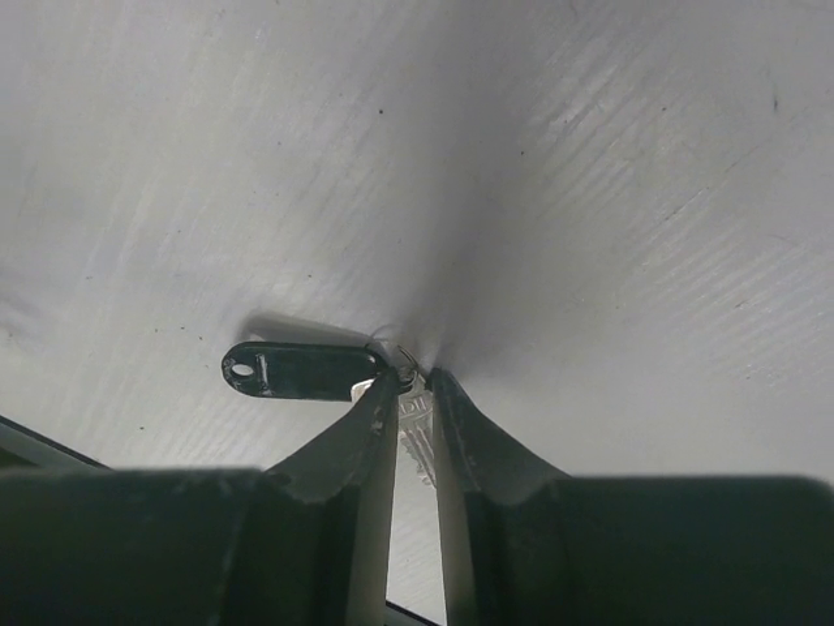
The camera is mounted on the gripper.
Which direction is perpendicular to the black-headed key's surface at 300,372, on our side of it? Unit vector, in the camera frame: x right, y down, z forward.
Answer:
x=-0.05, y=0.50, z=-0.86
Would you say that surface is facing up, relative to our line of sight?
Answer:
No.
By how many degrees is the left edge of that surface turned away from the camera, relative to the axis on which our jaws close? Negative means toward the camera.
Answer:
3
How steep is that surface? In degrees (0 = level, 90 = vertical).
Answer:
5°.
